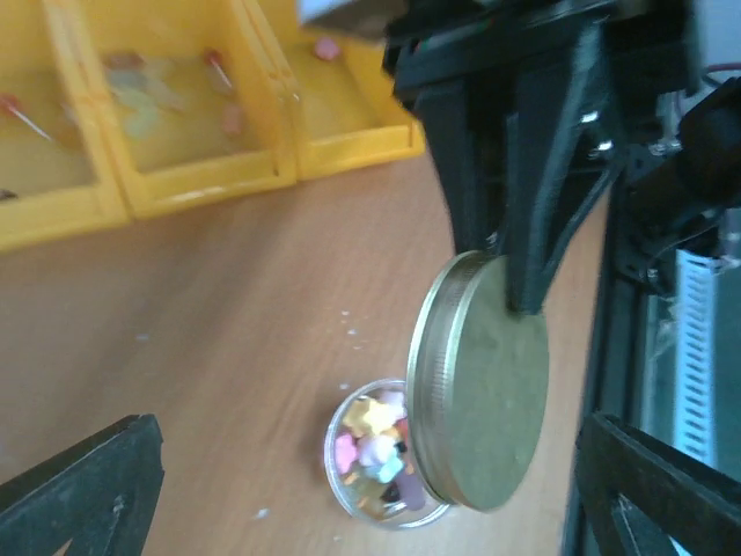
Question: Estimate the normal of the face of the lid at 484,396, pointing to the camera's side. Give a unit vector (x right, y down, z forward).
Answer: [0.77, 0.01, -0.64]

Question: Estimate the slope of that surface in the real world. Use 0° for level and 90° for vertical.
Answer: 40 degrees

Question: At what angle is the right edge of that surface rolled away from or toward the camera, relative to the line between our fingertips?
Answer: 50 degrees away

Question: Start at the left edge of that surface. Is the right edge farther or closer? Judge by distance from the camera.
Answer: farther

